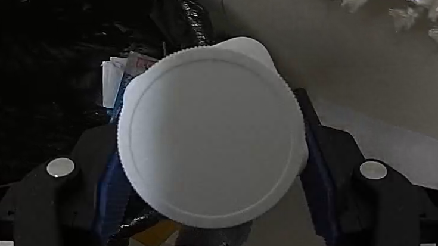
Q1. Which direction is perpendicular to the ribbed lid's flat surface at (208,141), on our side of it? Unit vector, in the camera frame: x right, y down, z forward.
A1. [0.01, 0.06, -1.00]

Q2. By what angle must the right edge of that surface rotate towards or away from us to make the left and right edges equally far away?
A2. Turn it 1 degree away from us.

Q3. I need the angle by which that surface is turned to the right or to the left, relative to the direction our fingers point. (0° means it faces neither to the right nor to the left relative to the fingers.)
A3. 0 degrees.

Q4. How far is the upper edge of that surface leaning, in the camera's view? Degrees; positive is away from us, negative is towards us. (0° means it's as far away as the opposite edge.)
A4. -6

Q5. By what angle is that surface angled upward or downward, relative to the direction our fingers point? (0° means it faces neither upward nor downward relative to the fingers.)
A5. 29 degrees up.

